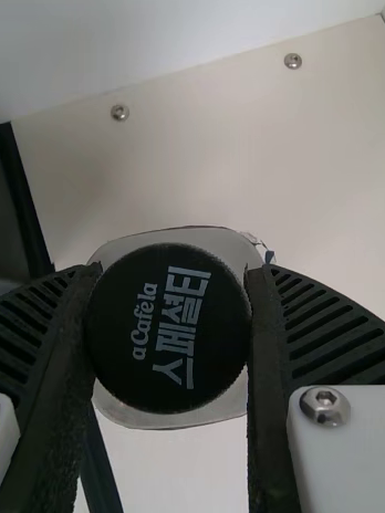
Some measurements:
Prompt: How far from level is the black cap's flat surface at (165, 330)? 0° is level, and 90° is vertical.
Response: 9 degrees

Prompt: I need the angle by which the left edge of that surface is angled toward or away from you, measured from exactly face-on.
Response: 7 degrees away from me

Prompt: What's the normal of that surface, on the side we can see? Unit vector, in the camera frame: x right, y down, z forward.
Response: x=-0.06, y=-0.04, z=-1.00

